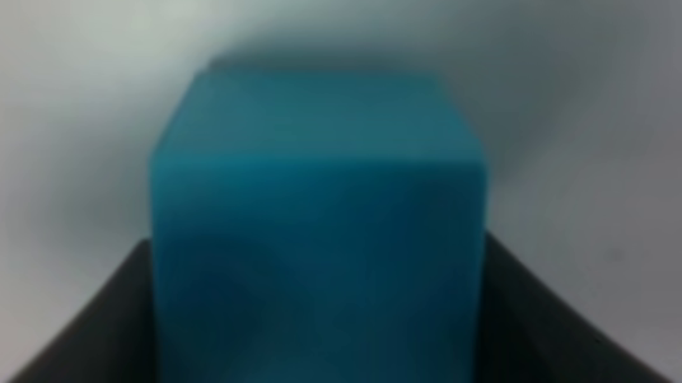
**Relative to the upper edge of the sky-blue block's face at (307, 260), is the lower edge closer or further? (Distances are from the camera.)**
further

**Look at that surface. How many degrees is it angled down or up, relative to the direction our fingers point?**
up by 12 degrees

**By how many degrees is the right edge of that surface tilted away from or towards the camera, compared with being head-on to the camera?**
away by 4 degrees

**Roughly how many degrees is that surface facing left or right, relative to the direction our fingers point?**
0 degrees

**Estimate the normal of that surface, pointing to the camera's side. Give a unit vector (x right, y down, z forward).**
[0.11, 0.33, -0.94]

